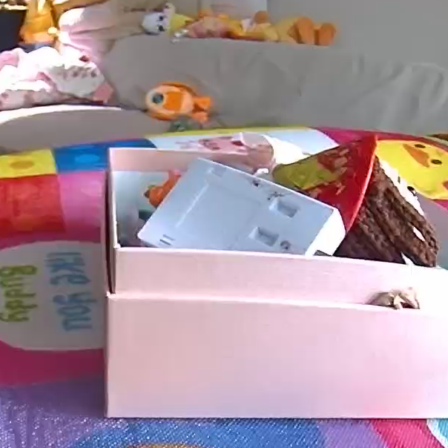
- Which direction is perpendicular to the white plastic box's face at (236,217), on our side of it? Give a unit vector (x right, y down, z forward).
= (-0.35, -0.55, -0.76)
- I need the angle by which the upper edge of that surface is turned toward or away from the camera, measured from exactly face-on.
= 37 degrees away from the camera.
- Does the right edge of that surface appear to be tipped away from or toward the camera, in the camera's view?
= Toward the camera.
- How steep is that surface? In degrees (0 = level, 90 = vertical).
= 45 degrees.
